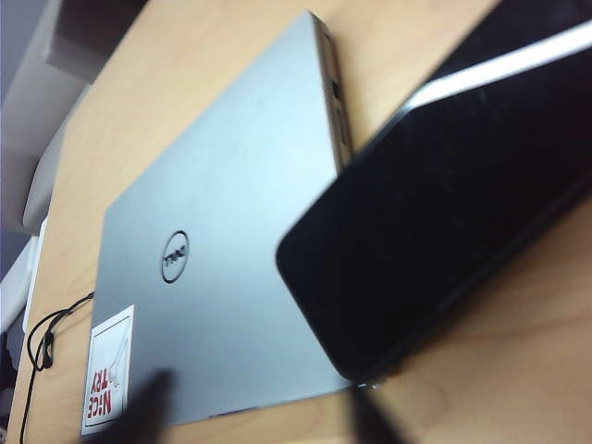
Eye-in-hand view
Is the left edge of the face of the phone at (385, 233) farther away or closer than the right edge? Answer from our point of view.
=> Farther away
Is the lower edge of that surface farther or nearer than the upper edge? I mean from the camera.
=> Nearer
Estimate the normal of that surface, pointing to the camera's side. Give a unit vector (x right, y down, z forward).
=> (-0.56, -0.31, -0.77)
